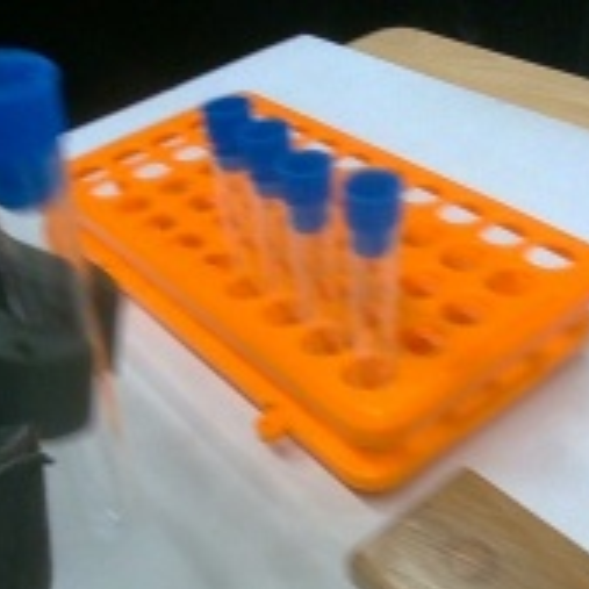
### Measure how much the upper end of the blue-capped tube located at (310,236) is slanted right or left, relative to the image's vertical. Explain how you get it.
Ends: upper (303,150); lower (317,318)
Result: 5 degrees left

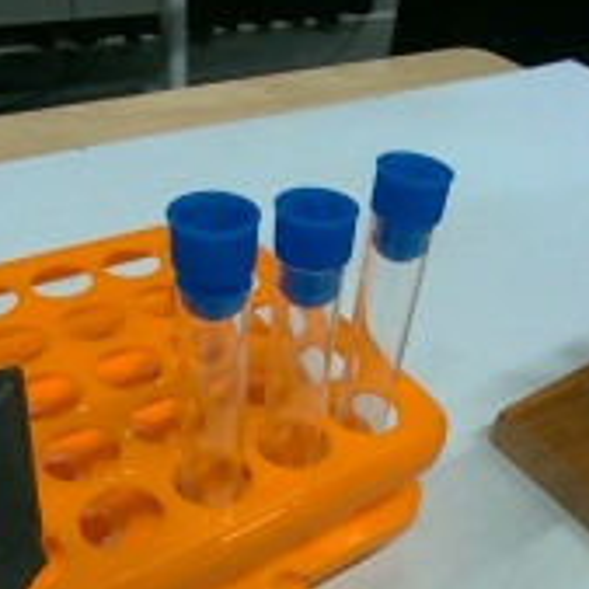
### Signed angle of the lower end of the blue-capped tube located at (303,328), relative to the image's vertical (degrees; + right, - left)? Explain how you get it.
Ends: lower (290,466); upper (317,188)
Result: -6

